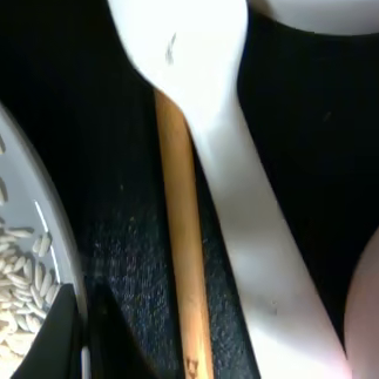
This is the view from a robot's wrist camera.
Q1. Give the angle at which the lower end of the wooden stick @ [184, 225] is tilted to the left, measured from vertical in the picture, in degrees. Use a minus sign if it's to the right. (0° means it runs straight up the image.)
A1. -6

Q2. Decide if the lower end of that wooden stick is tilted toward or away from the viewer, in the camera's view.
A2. Away.

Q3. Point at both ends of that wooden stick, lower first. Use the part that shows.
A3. [200, 378] and [169, 88]

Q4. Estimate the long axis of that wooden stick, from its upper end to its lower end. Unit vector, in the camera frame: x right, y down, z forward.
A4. x=0.09, y=0.96, z=0.27

